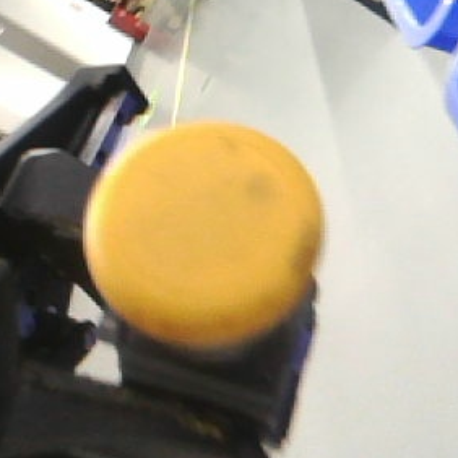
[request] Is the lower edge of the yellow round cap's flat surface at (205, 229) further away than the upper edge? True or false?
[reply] False.
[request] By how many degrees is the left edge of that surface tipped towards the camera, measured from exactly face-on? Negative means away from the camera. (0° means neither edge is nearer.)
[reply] -4
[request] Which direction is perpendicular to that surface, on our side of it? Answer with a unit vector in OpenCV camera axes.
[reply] (-0.03, -0.44, -0.90)
